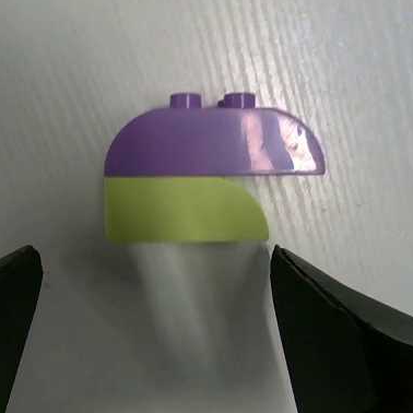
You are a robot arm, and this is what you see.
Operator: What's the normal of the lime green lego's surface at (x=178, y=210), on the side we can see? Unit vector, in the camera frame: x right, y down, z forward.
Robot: x=0.10, y=0.13, z=-0.99
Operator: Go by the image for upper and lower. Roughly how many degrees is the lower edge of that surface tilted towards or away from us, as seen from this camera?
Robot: 8 degrees away.
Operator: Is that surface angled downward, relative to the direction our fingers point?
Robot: No.
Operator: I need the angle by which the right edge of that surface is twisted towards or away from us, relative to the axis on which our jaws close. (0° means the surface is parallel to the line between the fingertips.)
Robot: 1 degree away.
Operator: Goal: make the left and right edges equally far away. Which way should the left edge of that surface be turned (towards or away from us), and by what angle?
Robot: Turn it 2 degrees away from us.
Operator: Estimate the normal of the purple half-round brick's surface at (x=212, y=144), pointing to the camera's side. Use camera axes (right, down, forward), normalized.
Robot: x=0.07, y=0.07, z=-0.99
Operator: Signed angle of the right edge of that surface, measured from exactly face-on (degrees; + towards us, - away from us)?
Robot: -5
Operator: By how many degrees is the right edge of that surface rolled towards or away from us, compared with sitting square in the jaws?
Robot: 0 degrees.
